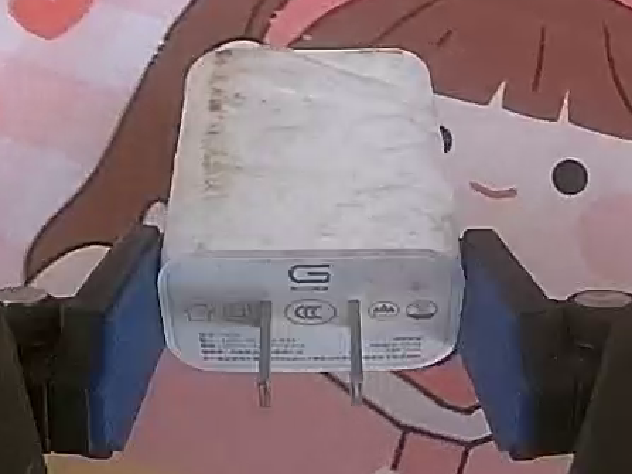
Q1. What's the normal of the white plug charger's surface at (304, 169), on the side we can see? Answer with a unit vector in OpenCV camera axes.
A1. [0.02, -0.69, -0.73]

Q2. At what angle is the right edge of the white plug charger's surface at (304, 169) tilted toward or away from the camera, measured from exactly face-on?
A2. 1 degree away

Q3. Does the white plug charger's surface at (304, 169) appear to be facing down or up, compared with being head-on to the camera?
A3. up

